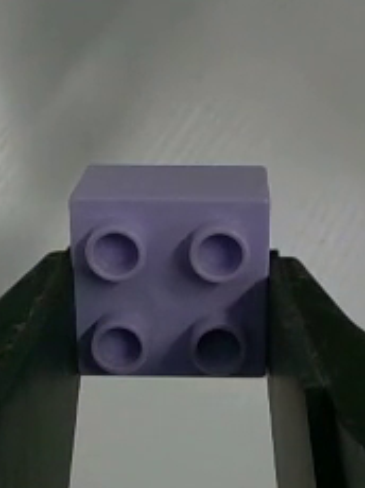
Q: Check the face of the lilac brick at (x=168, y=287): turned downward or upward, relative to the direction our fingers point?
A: Upward
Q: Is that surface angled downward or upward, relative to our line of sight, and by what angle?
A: 21° downward
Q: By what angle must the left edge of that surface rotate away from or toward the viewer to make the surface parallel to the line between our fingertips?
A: Turn it 1° toward the viewer
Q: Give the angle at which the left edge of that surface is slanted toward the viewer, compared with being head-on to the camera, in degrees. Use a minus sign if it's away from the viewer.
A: -3
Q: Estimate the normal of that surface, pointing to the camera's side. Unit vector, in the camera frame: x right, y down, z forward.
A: [-0.04, 0.31, -0.95]
